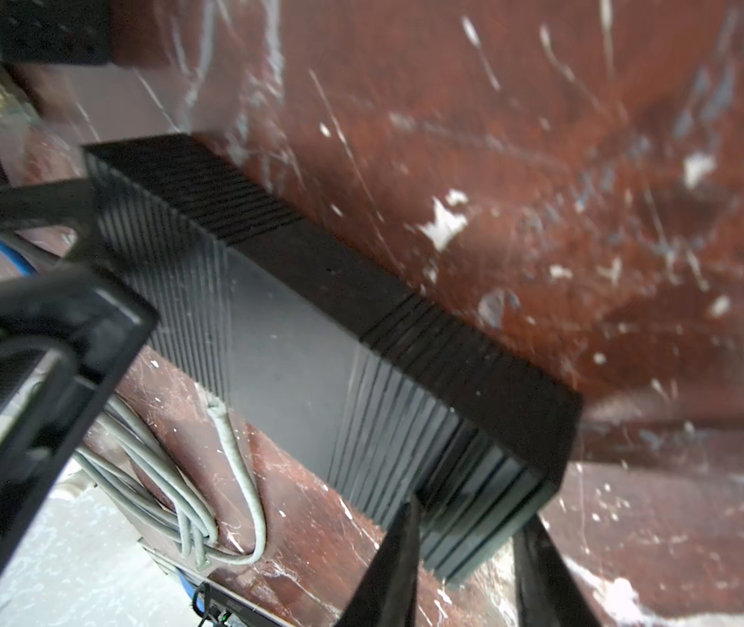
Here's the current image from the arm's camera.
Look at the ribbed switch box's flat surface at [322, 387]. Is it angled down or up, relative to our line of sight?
down
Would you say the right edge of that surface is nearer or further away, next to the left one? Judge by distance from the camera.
nearer
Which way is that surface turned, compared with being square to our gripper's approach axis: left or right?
left
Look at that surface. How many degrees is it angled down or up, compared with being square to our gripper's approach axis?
2 deg down
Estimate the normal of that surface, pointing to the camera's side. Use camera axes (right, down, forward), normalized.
[-0.60, 0.44, -0.67]
